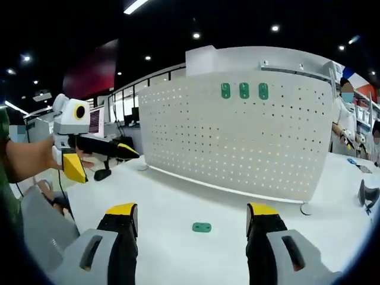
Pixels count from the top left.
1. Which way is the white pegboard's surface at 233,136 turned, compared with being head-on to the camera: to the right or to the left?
to the left
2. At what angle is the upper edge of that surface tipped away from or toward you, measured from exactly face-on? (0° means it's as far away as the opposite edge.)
toward me by 12°
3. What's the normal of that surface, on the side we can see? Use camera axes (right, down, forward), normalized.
x=-0.53, y=0.24, z=-0.81
